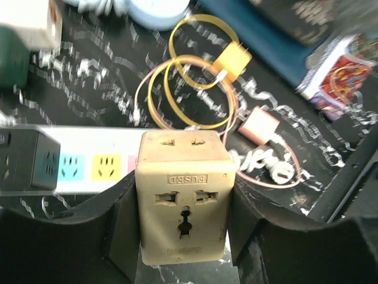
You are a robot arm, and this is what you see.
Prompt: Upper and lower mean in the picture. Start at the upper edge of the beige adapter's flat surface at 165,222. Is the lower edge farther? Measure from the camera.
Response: Yes

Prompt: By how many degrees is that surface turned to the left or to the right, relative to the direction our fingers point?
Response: Right by 8 degrees

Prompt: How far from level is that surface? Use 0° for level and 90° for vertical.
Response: 38 degrees

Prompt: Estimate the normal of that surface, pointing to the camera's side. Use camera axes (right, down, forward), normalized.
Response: [0.12, 0.39, -0.91]

